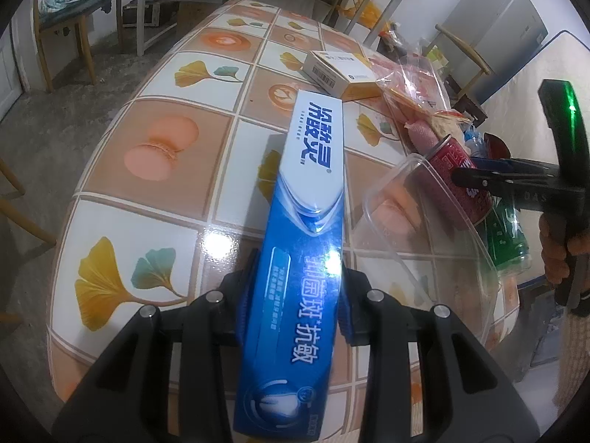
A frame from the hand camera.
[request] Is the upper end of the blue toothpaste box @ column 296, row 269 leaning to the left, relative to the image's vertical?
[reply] No
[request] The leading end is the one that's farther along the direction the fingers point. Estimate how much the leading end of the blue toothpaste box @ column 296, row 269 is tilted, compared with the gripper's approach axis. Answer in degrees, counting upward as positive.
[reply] 39
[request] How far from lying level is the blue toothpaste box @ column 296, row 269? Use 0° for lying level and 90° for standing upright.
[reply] 2 deg
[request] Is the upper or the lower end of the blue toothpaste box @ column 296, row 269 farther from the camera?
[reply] Upper
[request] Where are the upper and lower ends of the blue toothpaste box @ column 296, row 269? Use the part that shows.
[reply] column 325, row 93 and column 262, row 438
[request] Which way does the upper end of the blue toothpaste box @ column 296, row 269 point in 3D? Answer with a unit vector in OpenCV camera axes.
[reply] [0.17, -0.85, 0.50]
